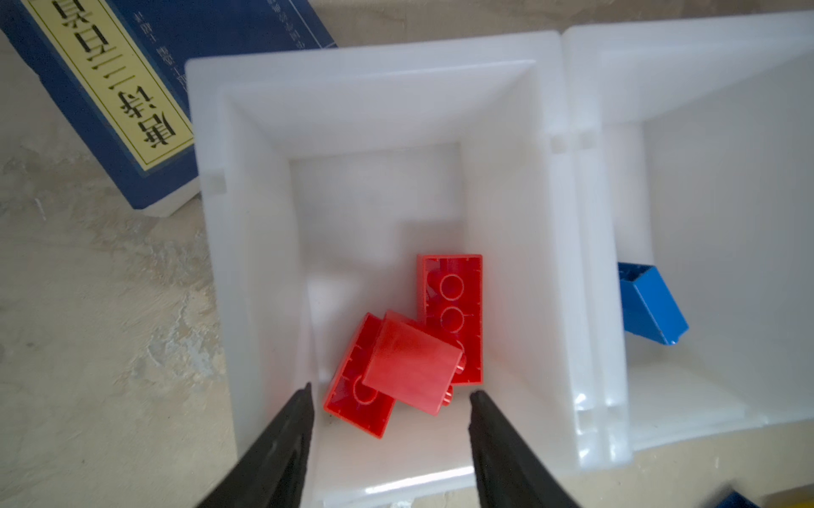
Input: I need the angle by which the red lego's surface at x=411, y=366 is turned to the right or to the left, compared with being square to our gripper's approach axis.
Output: 2 degrees left.
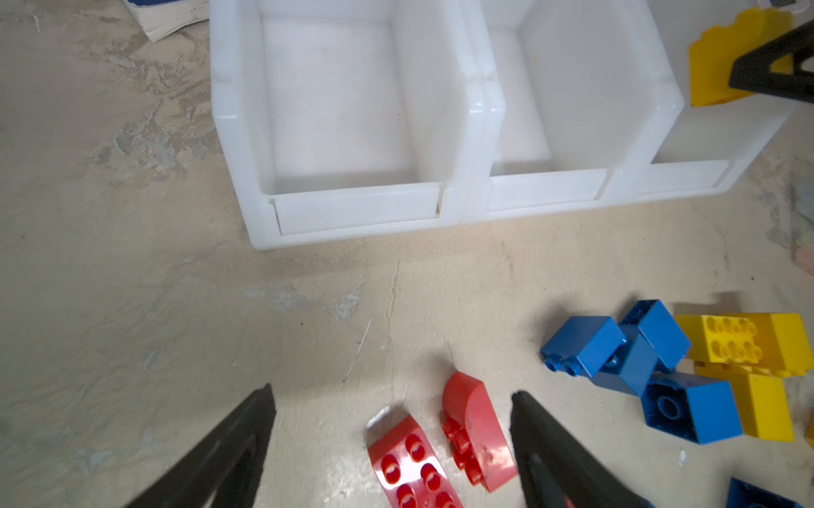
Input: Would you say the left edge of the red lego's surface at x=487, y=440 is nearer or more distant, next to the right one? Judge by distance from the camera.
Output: Nearer.
